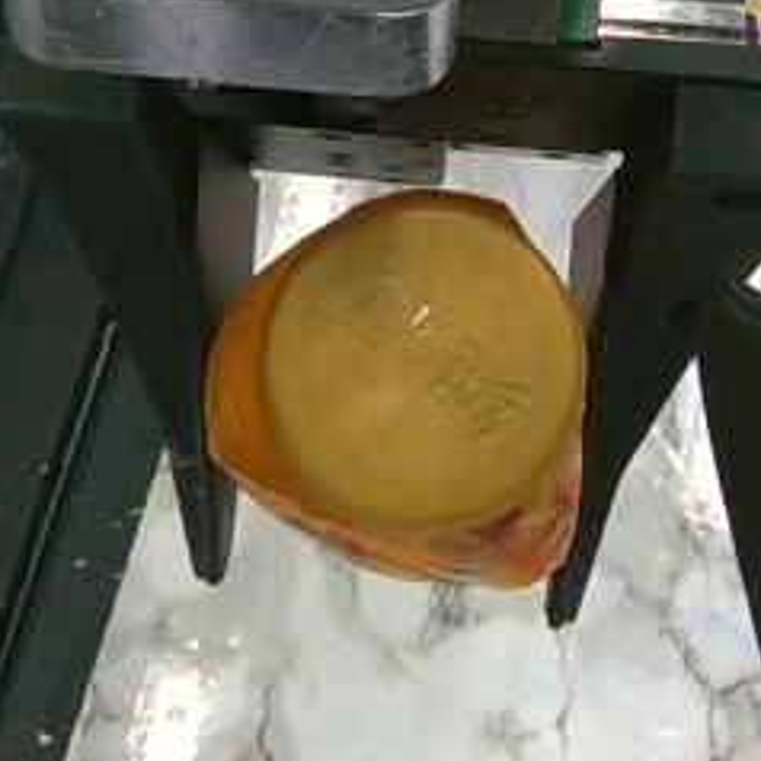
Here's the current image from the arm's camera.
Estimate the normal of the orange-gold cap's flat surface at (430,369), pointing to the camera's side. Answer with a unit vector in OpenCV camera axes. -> x=-0.03, y=-0.11, z=-0.99
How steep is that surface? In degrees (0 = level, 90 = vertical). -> 5 degrees.
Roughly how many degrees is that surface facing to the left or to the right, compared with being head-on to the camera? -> 0 degrees.
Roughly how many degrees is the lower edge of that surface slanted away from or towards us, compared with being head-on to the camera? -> 7 degrees towards us.
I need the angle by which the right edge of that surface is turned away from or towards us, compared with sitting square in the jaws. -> 1 degree towards us.
